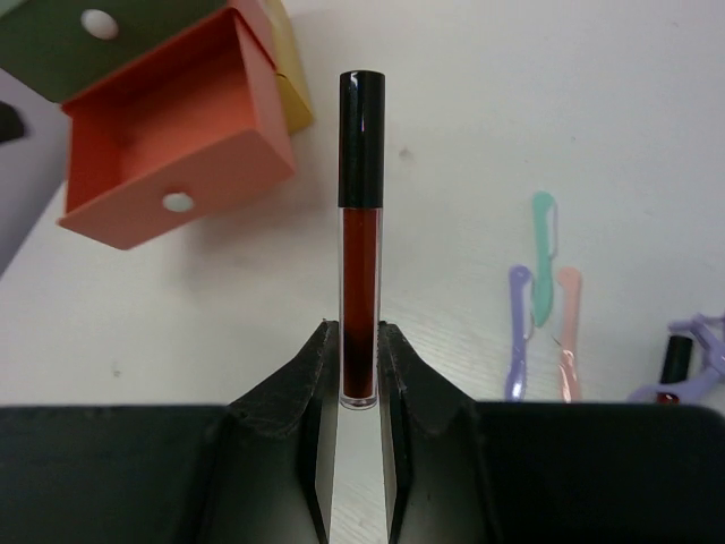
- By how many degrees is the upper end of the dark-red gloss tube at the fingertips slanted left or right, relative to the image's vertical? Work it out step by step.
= Ends: upper (362, 70); lower (358, 408)
Result: Right by 1 deg
